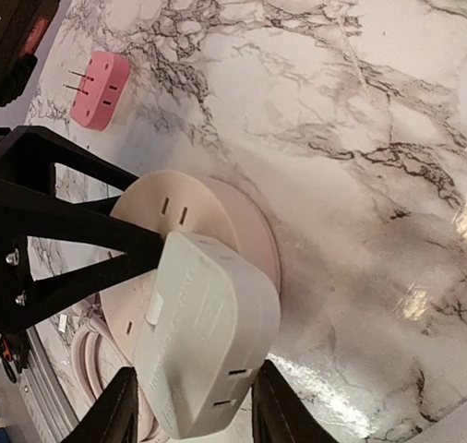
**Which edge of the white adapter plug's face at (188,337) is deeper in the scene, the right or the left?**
The left edge.

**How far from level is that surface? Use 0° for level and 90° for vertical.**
14°.

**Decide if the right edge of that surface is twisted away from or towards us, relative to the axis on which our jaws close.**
Towards us.

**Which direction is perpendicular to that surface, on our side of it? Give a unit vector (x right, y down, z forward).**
[-0.74, -0.17, -0.65]

